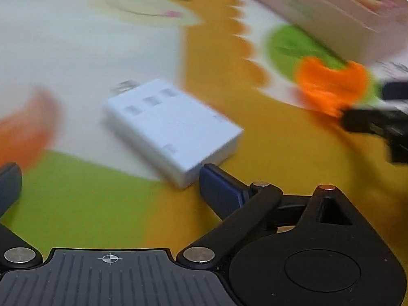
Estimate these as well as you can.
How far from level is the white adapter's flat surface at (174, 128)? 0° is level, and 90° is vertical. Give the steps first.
Normal (right, down, forward): x=0.16, y=-0.65, z=-0.74
Up: x=0.19, y=-0.64, z=-0.74
Result: 2 degrees
